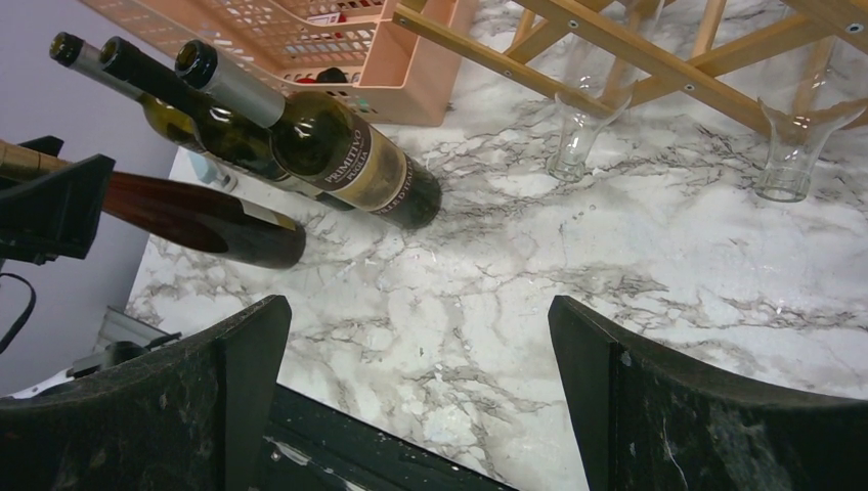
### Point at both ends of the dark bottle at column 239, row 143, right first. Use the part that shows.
column 342, row 219 and column 105, row 44

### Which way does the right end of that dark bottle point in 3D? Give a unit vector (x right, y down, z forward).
(0.44, 0.40, 0.81)

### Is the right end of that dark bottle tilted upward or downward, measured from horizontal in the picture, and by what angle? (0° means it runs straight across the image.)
Down by 37 degrees

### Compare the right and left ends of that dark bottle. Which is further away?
Right

